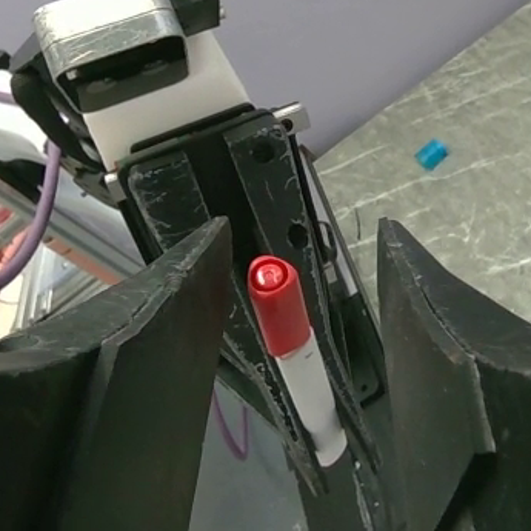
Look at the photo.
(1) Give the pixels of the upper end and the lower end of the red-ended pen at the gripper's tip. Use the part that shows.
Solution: (x=261, y=256) and (x=336, y=462)
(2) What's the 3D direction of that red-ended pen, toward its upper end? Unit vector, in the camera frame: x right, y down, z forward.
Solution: (-0.22, -0.59, -0.78)
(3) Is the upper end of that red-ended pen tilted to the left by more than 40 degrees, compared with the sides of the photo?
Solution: No
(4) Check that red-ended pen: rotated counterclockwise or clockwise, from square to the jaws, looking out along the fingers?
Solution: CCW
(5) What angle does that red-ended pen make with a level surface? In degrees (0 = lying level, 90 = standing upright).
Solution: 65 degrees
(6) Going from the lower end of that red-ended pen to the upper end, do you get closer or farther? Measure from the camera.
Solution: Closer
